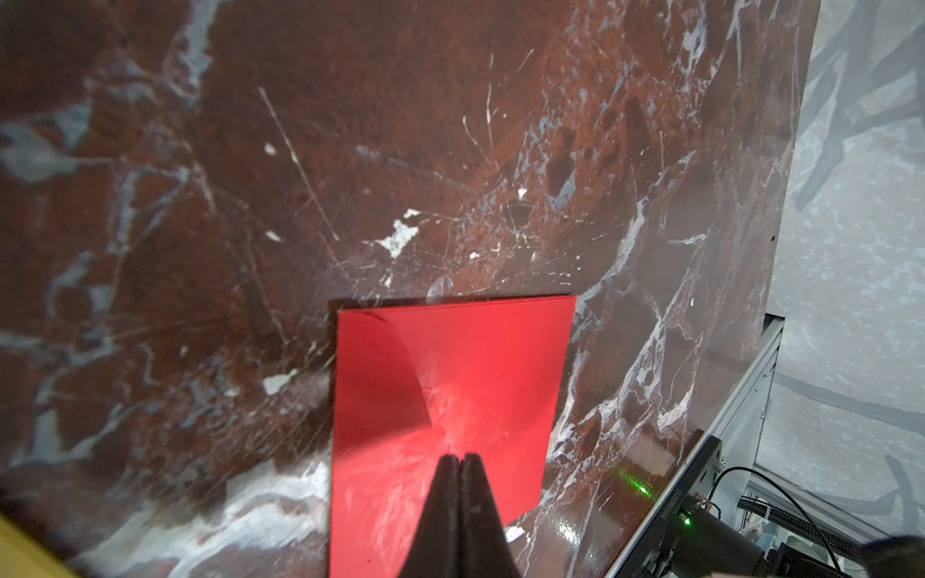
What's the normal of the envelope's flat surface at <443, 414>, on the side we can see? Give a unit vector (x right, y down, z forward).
[0.57, 0.22, -0.79]

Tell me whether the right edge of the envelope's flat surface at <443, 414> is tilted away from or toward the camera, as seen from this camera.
away from the camera

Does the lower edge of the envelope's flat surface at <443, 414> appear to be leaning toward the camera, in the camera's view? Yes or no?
no

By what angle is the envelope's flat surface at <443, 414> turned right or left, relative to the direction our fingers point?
right by 35 deg

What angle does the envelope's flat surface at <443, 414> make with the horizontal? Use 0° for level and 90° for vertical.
0 deg

